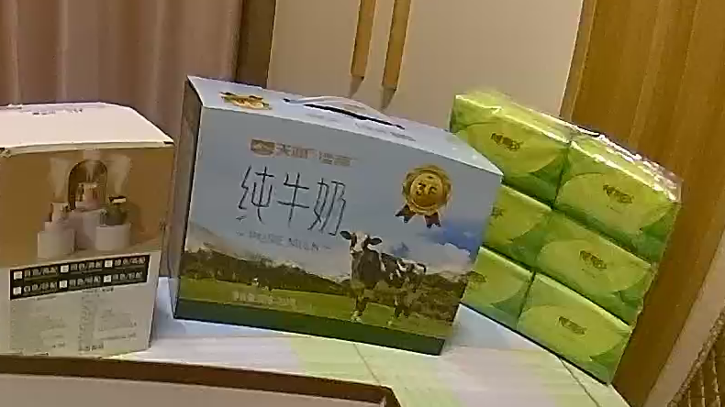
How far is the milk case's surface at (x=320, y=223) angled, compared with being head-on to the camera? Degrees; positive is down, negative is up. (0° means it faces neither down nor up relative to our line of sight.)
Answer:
22
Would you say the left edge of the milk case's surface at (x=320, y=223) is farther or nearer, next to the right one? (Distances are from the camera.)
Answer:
Nearer
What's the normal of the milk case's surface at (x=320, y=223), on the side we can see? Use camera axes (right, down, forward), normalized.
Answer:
x=0.31, y=0.34, z=-0.89
